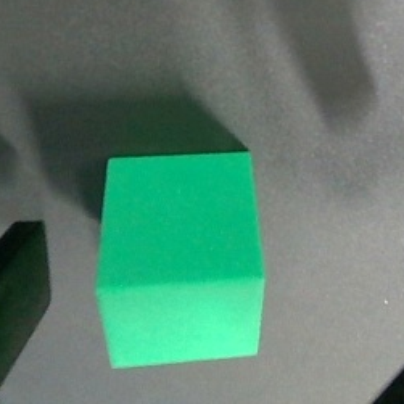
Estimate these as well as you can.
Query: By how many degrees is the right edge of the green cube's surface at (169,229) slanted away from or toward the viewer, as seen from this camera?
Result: toward by 3°
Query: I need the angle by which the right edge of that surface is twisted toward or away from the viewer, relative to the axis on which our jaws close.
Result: away by 5°
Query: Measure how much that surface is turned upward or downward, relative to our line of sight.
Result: up by 32°
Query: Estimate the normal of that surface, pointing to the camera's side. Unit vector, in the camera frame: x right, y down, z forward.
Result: x=0.00, y=-0.56, z=-0.83
